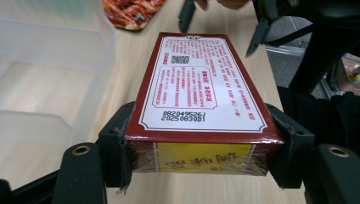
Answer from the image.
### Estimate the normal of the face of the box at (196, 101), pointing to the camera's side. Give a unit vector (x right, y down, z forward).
[0.01, -0.74, -0.68]

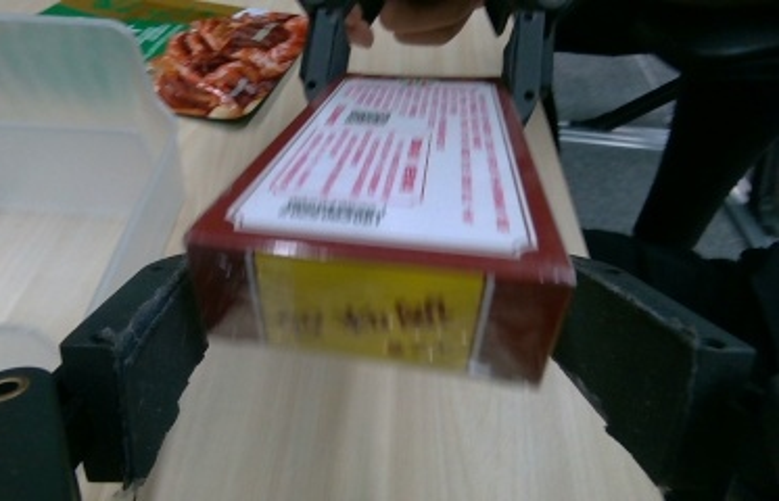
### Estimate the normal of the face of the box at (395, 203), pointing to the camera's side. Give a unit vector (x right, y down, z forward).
[0.05, -0.80, -0.59]

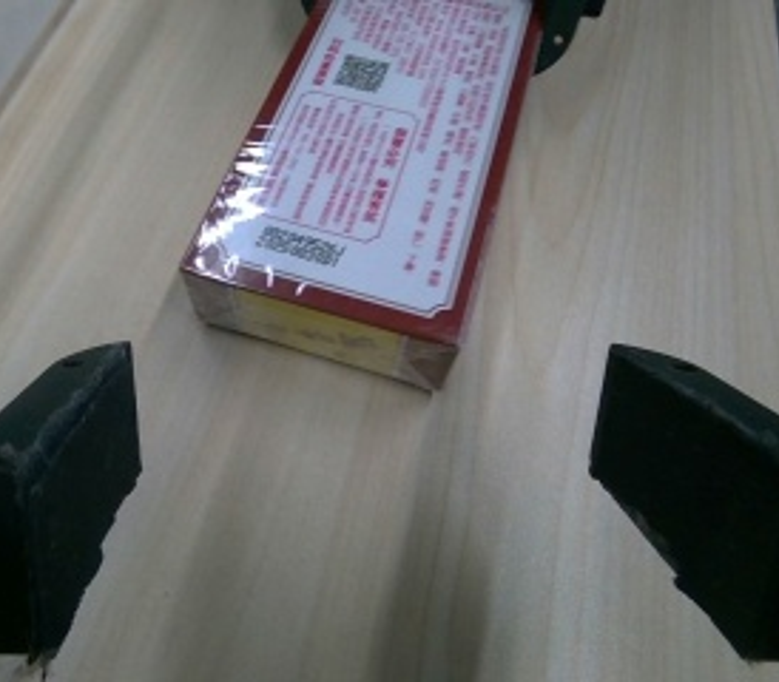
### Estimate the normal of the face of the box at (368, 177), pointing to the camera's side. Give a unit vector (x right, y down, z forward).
[0.13, -0.43, -0.90]

